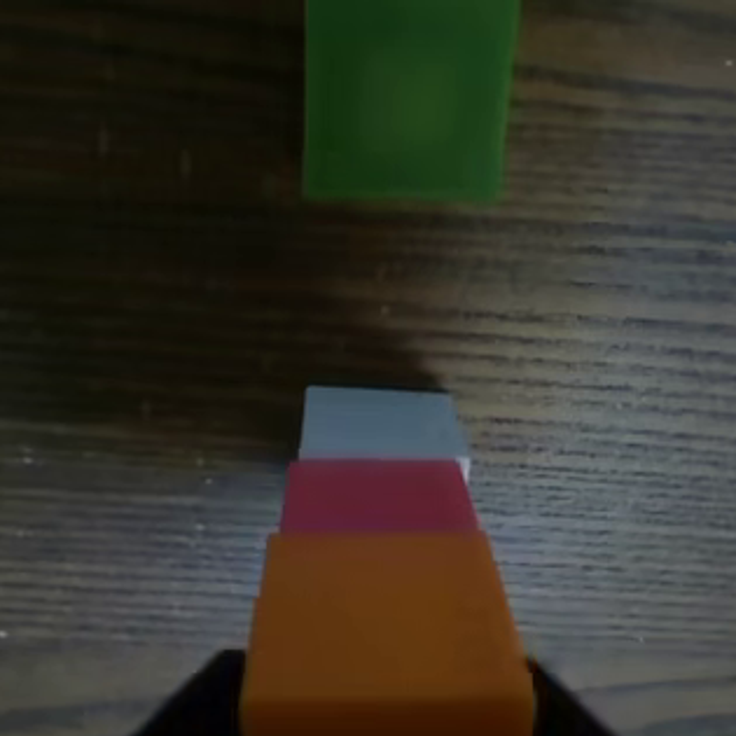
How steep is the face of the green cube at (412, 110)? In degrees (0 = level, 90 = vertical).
5°

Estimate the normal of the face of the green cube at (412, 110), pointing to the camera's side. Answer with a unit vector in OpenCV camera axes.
x=-0.04, y=0.29, z=-0.96

